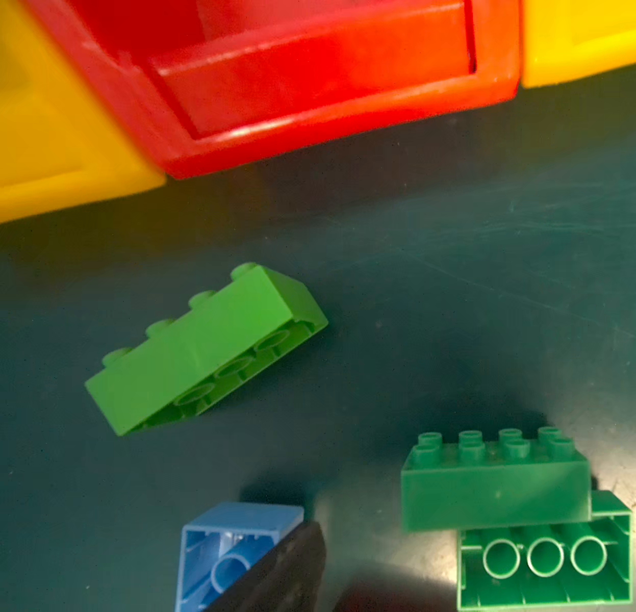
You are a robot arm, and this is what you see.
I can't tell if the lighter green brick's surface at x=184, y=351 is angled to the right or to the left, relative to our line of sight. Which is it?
to the left

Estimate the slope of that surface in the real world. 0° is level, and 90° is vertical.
2°

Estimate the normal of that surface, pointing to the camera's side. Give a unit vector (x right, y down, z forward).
(-0.36, -0.01, -0.93)

